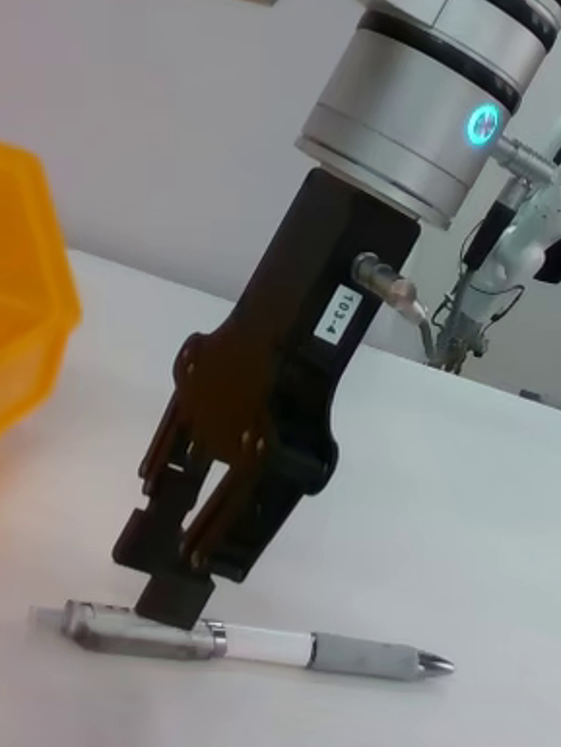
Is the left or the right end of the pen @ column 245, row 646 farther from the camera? the right end
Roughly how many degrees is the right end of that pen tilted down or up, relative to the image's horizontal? 6 degrees down
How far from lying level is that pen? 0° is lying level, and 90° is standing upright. 1 degree
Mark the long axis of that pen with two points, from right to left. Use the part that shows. column 453, row 668 and column 31, row 624
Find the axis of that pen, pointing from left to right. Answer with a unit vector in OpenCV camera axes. (0.95, 0.18, 0.25)
